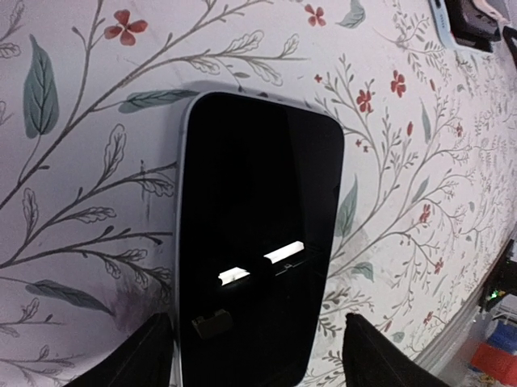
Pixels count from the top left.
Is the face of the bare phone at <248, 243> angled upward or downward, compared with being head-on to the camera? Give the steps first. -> Normal (right, down, forward): x=0.47, y=0.15, z=-0.87
Result: down
